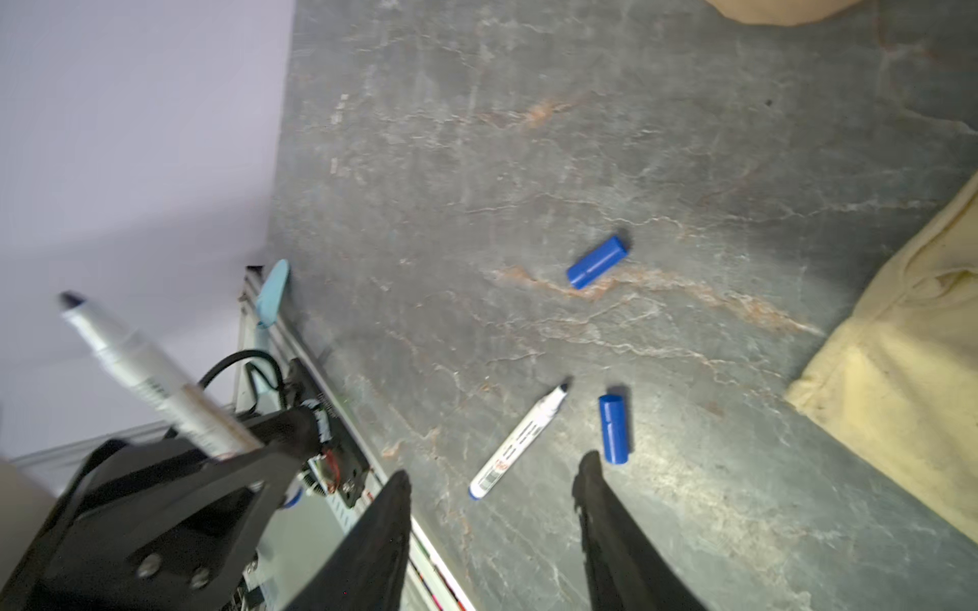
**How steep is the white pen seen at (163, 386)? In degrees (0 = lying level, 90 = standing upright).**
32 deg

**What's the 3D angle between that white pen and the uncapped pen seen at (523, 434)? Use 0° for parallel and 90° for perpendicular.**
44 deg

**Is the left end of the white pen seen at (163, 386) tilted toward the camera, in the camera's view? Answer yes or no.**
yes

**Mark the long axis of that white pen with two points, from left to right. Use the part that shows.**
(61, 293) and (246, 462)

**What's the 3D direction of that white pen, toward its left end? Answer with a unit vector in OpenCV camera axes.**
x=-0.26, y=-0.79, z=-0.56

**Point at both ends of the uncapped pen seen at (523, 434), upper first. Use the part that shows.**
(571, 377) and (471, 496)

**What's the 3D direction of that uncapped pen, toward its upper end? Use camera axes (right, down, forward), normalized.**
x=0.48, y=-0.74, z=-0.46

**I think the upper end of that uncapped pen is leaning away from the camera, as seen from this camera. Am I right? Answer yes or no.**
no

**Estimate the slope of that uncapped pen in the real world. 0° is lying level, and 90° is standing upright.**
1 deg

